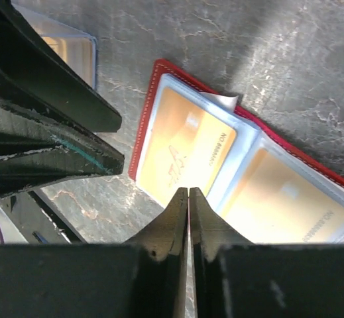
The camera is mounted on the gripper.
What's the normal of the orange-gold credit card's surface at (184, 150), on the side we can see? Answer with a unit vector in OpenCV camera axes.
x=-0.64, y=0.33, z=-0.69
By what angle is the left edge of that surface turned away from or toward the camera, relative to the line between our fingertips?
Away from the camera by 36°.
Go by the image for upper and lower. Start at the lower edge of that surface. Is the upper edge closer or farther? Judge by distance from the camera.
Closer.
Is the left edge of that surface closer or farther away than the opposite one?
Farther away.
